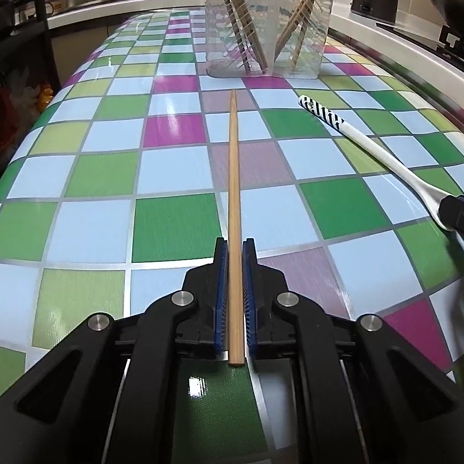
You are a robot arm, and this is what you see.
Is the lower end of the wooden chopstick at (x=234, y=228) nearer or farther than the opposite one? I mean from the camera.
nearer
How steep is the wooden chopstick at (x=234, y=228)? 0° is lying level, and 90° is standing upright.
5 degrees
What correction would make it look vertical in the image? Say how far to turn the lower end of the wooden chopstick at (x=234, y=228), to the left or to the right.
turn it left by 1 degree
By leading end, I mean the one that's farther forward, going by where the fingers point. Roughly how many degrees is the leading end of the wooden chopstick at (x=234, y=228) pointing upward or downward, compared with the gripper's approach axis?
up by 23 degrees
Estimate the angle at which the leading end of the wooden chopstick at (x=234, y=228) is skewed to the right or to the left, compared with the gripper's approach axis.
0 degrees
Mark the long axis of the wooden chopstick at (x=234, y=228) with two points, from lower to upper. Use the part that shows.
(x=236, y=365) and (x=233, y=89)
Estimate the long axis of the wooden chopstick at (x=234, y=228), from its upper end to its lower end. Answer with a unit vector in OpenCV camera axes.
(0.00, 0.77, -0.64)
